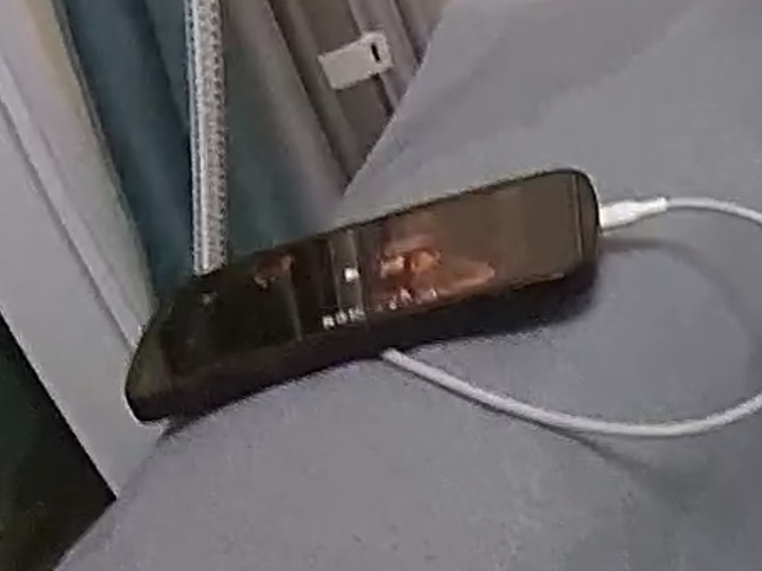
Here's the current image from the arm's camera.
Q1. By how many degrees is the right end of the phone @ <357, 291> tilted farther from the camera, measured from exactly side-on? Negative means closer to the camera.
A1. -11

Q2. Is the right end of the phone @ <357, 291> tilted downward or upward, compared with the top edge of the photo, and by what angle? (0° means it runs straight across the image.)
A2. 18 degrees up.

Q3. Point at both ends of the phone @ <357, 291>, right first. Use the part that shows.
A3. <602, 222> and <120, 375>

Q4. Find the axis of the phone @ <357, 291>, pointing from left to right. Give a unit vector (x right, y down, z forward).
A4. [0.95, -0.25, -0.17]

